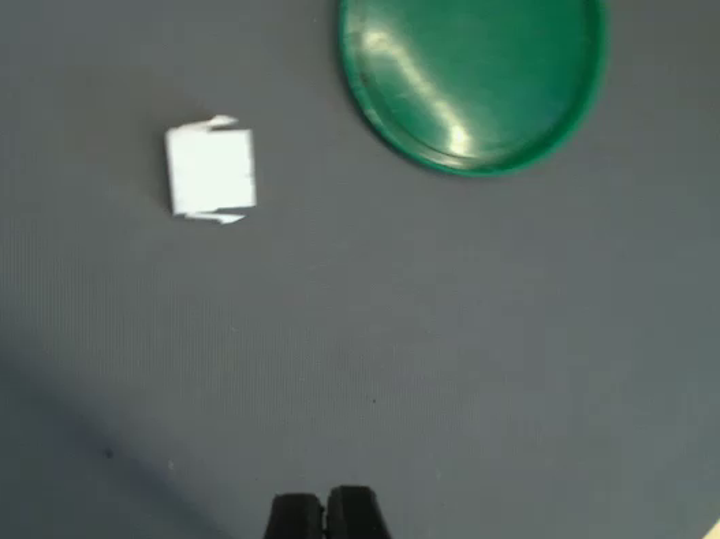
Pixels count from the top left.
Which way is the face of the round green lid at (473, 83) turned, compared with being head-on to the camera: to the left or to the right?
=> right
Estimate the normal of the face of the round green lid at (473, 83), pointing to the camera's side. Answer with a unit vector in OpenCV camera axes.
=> [0.31, 0.02, -0.95]
